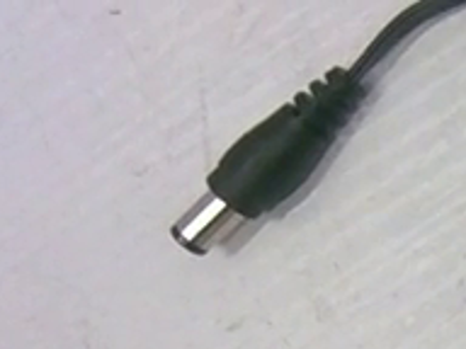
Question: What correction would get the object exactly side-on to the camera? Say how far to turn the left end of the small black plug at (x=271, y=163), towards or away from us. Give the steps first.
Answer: Ends: left (x=185, y=249); right (x=356, y=79)
Axis, right to left (right, down, forward): (-0.65, 0.71, 0.28)
Result: Turn it towards us by 15 deg.

